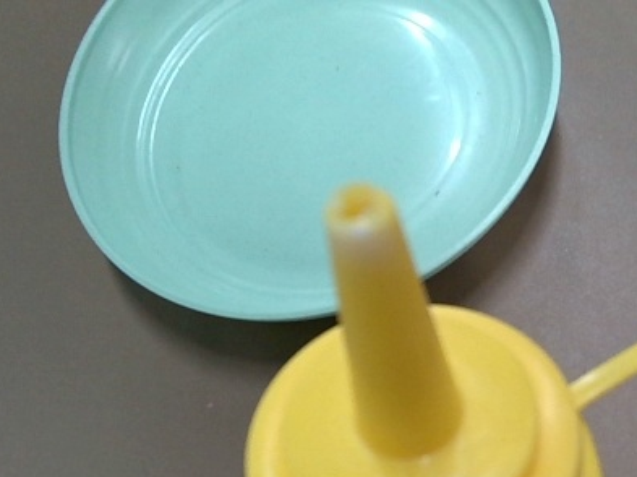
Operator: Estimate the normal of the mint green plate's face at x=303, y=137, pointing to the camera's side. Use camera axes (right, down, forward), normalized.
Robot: [-0.32, -0.47, -0.82]
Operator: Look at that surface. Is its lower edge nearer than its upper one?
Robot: Yes.
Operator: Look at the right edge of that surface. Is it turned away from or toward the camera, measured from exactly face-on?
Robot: Toward.
